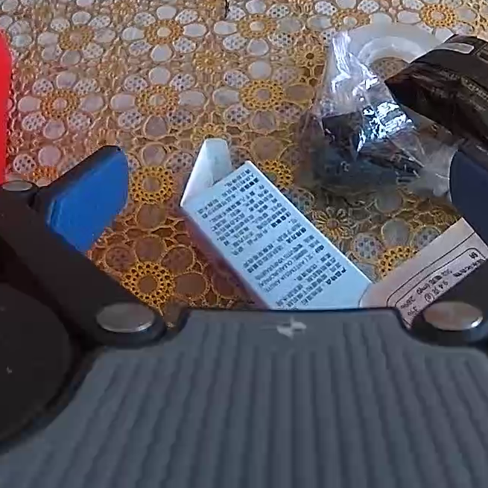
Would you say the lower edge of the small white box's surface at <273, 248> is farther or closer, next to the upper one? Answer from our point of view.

closer

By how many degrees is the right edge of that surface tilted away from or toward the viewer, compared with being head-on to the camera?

toward by 2 degrees

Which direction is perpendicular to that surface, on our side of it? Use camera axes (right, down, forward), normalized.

x=-0.07, y=-0.39, z=-0.92

